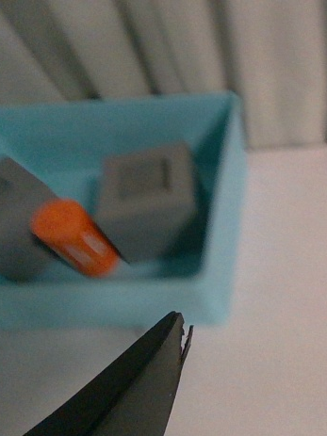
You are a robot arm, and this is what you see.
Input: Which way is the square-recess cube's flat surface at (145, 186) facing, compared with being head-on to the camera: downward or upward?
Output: Up
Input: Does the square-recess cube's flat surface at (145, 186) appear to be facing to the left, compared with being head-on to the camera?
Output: Yes
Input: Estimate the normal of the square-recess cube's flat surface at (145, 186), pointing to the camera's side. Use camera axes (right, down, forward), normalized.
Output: [-0.29, -0.65, -0.70]
